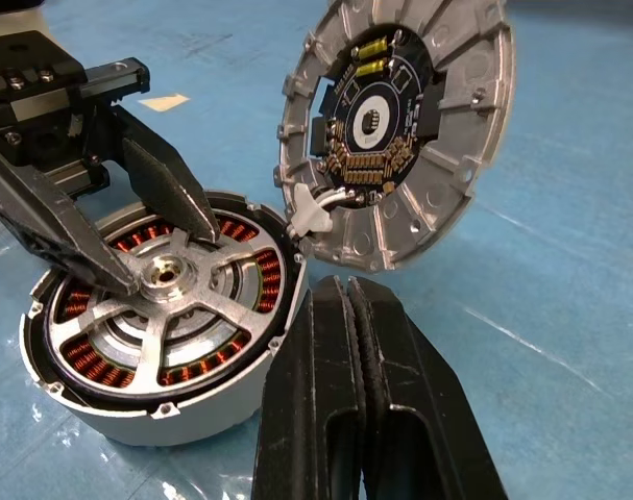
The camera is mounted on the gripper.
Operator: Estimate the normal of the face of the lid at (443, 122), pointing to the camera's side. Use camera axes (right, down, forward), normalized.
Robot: x=-0.82, y=0.00, z=-0.57
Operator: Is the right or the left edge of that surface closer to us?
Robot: The right edge
